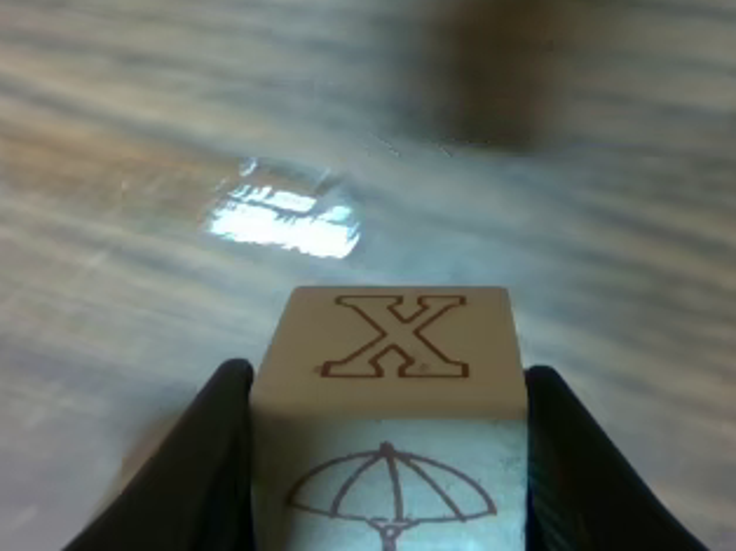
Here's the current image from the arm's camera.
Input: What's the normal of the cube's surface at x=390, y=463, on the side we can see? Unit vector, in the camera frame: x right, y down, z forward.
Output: x=-0.03, y=0.28, z=-0.96
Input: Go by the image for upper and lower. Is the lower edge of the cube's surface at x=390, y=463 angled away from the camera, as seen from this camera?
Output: Yes
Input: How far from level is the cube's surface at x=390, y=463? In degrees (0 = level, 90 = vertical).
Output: 21°
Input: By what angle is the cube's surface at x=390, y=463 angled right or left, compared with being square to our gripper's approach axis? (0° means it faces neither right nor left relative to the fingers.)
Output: 2° right
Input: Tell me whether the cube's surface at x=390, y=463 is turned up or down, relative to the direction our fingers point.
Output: Up
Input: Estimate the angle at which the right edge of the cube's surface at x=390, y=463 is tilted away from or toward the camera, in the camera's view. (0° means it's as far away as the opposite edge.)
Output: 0°
